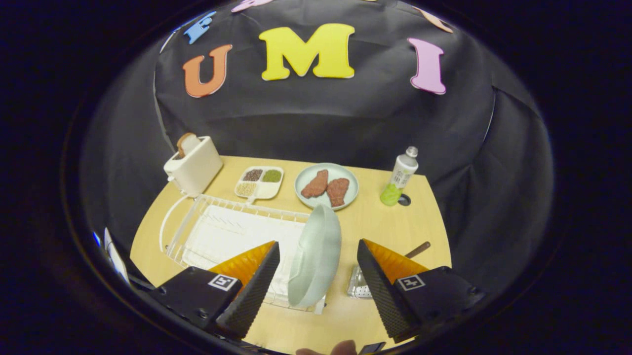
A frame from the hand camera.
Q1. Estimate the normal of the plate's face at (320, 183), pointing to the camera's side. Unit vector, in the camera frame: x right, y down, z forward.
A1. x=-0.08, y=-0.72, z=-0.69

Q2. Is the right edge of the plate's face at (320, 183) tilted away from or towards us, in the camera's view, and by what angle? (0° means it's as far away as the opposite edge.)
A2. Towards us by 5°

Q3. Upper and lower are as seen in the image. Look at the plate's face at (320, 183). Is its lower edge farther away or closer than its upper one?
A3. Closer

